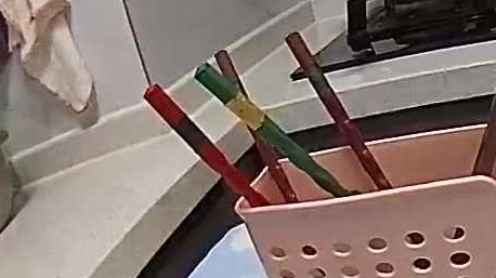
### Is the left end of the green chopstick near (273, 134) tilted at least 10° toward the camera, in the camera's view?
Yes.

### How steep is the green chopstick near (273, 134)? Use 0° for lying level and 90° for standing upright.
62°.

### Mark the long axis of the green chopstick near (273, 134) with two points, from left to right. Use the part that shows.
(198, 67) and (349, 200)

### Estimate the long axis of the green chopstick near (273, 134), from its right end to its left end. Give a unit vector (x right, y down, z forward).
(-0.73, -0.62, -0.29)

